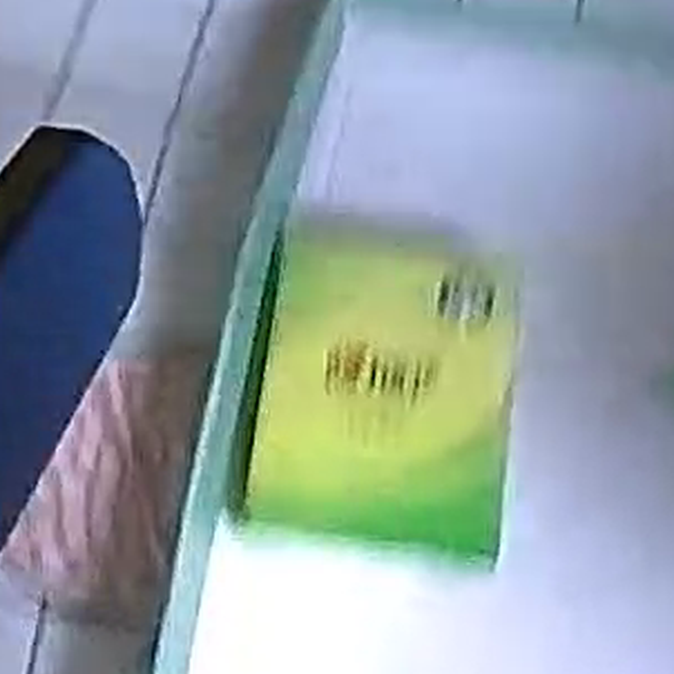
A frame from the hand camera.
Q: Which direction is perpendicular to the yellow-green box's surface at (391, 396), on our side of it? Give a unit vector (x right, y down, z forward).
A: [-0.04, -0.32, -0.95]
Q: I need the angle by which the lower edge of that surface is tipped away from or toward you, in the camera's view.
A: toward by 16°
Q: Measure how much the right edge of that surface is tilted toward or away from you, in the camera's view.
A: 0°
